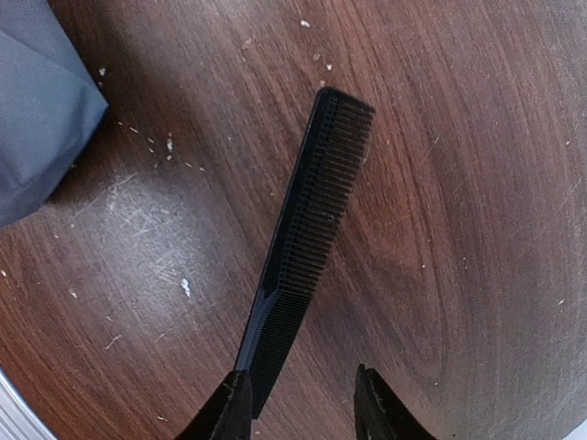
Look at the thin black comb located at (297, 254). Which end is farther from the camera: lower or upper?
the lower end

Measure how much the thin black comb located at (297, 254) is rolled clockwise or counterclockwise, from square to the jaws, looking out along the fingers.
20 deg clockwise

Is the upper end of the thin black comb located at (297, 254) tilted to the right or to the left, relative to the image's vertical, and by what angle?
19 deg to the right

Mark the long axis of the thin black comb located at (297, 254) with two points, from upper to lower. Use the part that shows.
(351, 94) and (240, 413)

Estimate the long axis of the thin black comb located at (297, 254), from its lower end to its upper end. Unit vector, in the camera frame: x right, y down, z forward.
[0.32, -0.94, -0.16]

